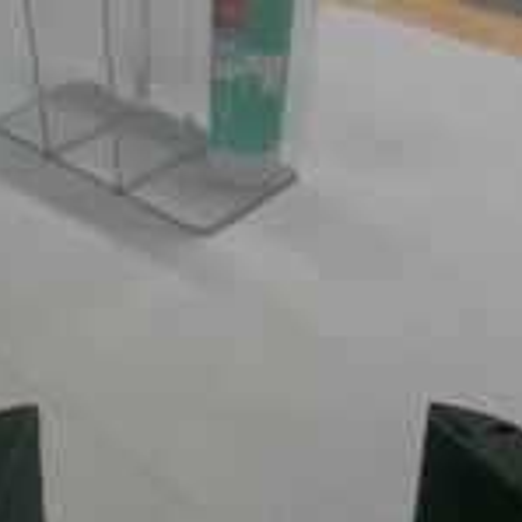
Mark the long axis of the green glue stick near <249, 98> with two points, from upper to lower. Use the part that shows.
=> <252, 1> and <246, 187>
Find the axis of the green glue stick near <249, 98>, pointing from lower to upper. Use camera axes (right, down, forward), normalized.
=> x=0.03, y=-0.77, z=-0.64
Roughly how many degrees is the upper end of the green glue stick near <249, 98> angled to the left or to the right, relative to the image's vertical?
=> 2° to the right
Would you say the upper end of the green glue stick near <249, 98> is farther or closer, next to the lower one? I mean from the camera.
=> closer
